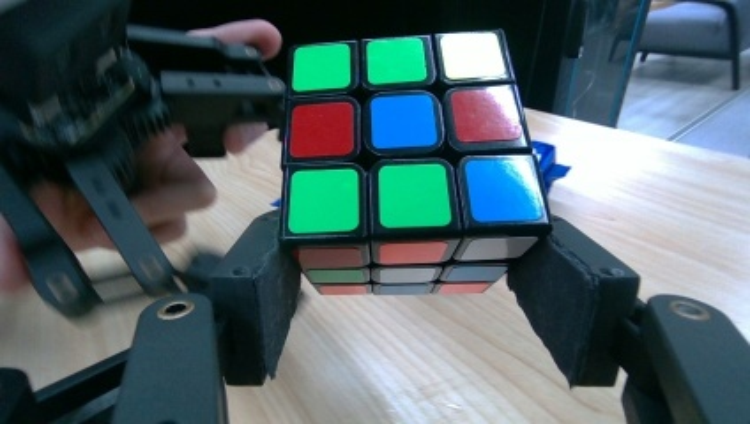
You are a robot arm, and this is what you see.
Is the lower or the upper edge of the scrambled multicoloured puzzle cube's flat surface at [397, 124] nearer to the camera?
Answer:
Lower.
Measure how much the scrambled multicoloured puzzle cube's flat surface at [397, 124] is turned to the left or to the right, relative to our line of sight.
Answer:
0°.
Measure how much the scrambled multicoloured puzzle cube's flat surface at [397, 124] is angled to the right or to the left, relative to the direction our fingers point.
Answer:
Left by 5°.
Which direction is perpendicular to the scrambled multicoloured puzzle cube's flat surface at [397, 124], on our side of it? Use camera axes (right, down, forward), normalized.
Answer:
(-0.05, -0.37, -0.93)
